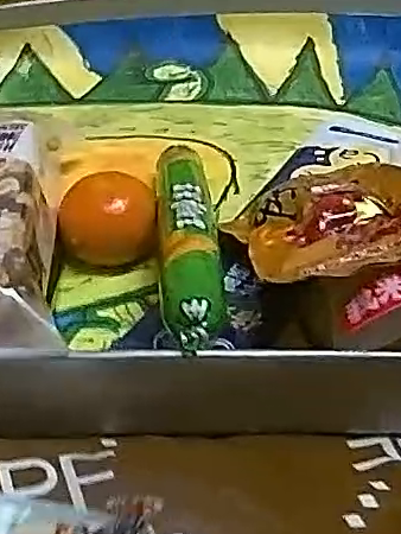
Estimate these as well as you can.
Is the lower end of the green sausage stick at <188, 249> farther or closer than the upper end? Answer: closer
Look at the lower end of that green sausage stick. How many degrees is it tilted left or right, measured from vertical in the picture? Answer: 5° right
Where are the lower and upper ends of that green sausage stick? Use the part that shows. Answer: <197, 352> and <177, 147>
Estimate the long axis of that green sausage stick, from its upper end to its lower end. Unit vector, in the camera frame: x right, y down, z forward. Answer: (0.05, 0.48, -0.88)
